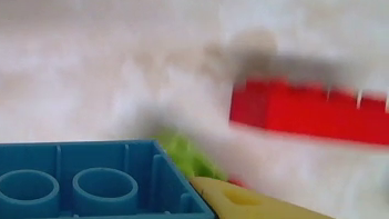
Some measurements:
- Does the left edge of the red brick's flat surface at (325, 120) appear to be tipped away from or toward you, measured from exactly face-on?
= toward
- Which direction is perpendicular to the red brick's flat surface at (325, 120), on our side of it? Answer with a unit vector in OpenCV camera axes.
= (0.40, 0.11, -0.91)
